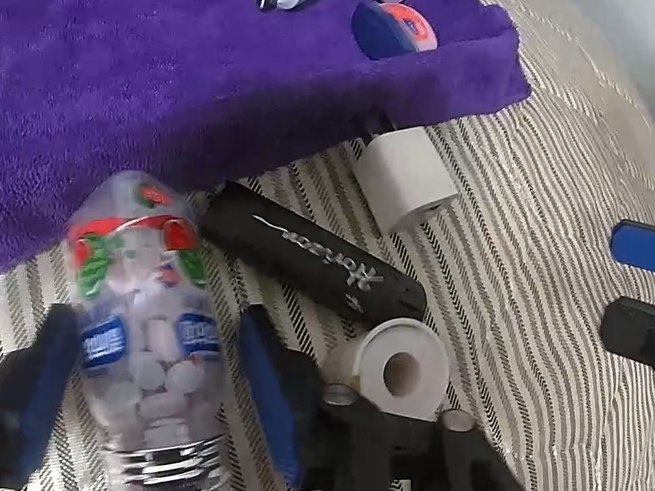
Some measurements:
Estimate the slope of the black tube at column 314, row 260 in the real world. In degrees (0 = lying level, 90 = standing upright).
2°.
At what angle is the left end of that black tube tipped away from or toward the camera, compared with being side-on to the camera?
Toward by 9°.
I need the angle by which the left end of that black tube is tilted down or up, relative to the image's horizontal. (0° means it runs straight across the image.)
Up by 28°.
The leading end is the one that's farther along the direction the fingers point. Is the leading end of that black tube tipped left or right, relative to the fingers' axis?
Left.
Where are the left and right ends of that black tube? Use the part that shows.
column 201, row 201 and column 425, row 320
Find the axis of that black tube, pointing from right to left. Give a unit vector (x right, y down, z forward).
[-0.87, -0.46, -0.16]
